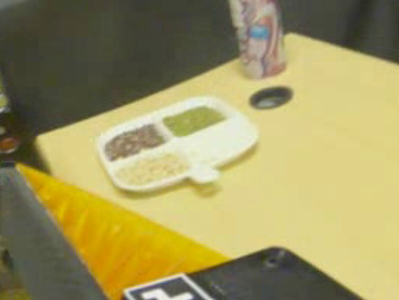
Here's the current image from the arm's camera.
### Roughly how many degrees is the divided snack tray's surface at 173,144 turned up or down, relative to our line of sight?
up by 60°

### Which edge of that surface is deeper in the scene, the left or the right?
left

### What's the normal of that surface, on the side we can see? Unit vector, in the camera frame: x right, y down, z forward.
x=-0.16, y=-0.84, z=-0.52

